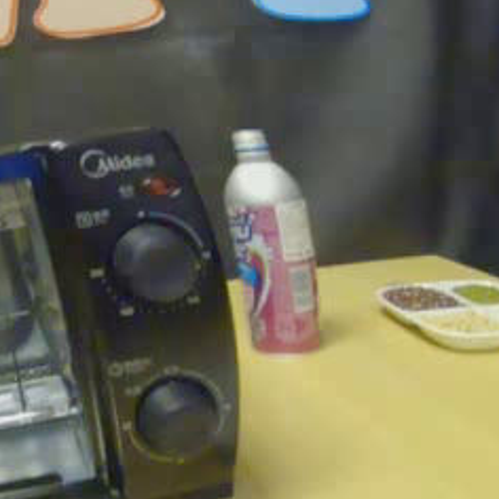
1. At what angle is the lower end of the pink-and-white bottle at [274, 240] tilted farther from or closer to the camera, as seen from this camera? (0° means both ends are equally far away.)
4° farther
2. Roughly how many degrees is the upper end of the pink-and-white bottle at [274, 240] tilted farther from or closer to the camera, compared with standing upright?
6° farther
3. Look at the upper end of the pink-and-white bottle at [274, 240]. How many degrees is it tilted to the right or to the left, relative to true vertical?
3° left
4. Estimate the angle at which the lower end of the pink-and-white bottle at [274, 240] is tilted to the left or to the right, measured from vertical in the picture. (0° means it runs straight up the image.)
12° right
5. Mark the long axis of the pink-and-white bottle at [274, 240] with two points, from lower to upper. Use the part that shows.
[292, 354] and [245, 129]
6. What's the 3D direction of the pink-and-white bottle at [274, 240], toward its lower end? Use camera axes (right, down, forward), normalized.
[0.14, 0.99, 0.08]
